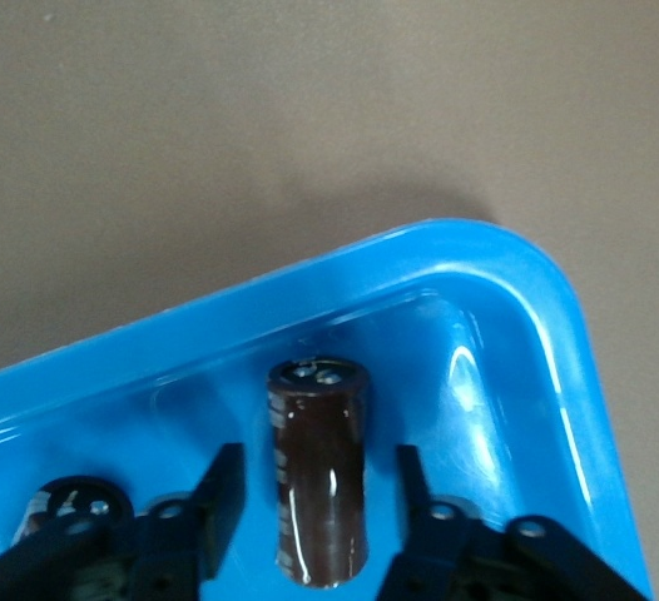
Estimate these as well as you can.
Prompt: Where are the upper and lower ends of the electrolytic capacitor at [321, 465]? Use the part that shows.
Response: [321, 357] and [321, 588]

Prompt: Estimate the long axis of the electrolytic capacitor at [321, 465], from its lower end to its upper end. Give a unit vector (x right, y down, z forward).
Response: x=0.01, y=-0.98, z=-0.18

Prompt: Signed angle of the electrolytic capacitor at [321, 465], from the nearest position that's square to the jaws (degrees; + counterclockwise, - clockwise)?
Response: -2

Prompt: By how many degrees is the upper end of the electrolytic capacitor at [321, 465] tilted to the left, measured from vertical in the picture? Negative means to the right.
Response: 0

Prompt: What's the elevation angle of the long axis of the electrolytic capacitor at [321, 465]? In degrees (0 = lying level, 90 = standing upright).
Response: 0°

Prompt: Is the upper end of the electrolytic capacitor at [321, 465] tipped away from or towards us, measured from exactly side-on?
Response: towards us

